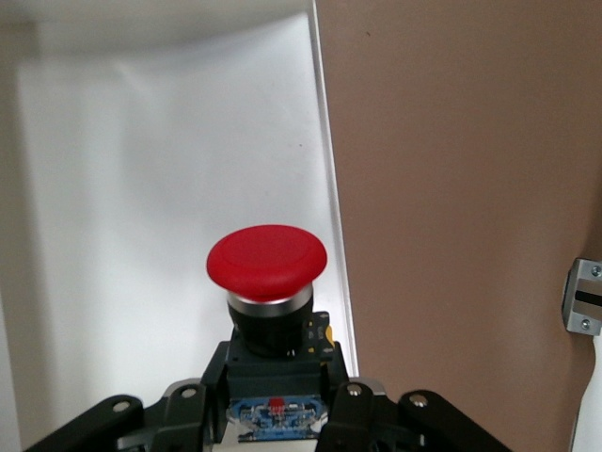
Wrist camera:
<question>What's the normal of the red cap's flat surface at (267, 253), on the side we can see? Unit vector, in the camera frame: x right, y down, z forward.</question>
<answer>x=0.00, y=-0.86, z=-0.50</answer>
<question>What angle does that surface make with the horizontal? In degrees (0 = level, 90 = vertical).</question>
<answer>61°</answer>
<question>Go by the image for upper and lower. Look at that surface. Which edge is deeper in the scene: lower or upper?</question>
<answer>the upper edge</answer>
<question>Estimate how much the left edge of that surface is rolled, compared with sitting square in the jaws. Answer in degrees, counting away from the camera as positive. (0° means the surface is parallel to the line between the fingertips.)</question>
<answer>-1</answer>
